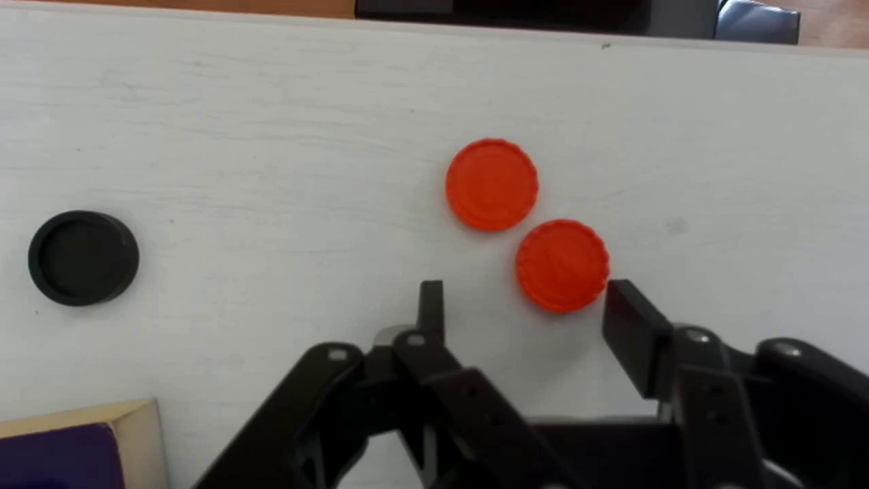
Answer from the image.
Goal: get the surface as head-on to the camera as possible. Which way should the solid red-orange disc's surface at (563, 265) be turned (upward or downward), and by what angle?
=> turn it 2 degrees down
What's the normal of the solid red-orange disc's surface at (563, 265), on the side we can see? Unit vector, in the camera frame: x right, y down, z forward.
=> [0.03, -0.07, -1.00]
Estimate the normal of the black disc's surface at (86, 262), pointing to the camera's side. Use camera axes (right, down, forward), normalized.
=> [0.03, -0.02, -1.00]
